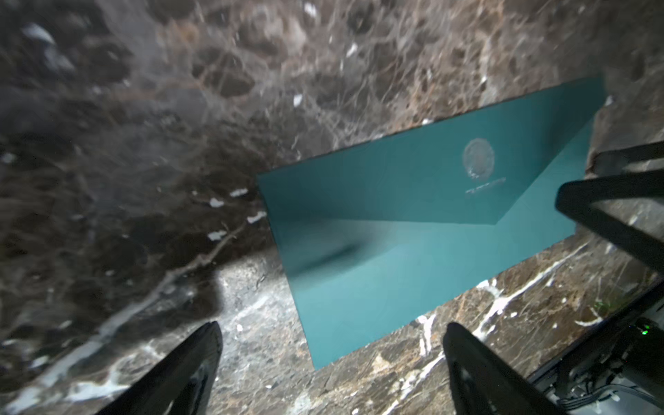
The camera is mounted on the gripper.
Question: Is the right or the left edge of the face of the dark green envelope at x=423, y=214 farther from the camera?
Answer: Right

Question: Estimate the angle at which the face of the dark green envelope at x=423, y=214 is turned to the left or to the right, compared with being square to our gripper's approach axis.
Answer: Right by 19 degrees

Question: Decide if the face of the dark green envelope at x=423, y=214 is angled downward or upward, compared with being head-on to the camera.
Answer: Down

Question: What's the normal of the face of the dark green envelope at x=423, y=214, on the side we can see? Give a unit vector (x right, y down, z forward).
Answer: [0.34, 0.30, -0.89]

